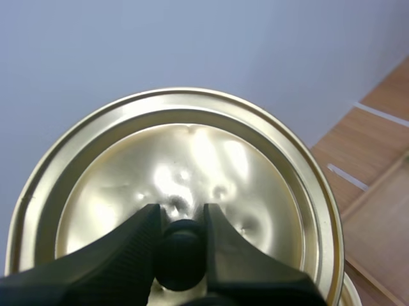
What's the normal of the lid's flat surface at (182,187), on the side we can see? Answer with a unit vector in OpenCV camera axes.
(0.01, -0.14, -0.99)

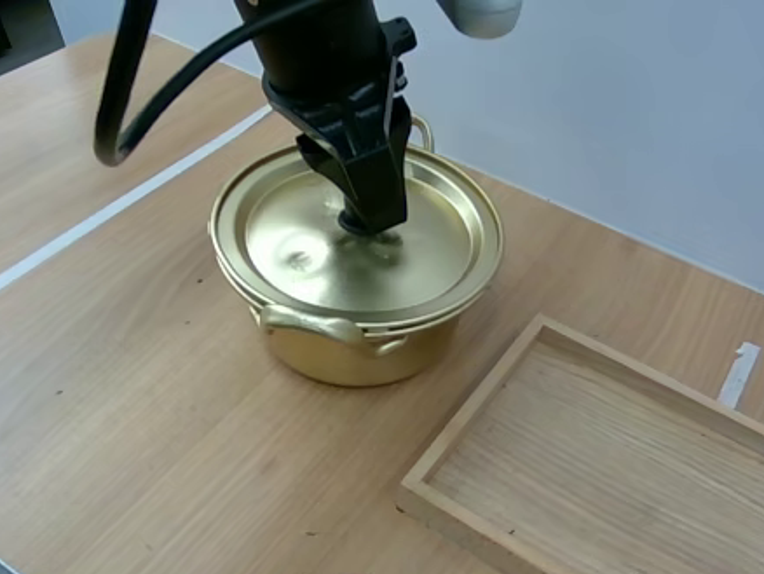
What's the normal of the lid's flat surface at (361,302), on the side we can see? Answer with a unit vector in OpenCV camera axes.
(0.01, -0.73, -0.68)

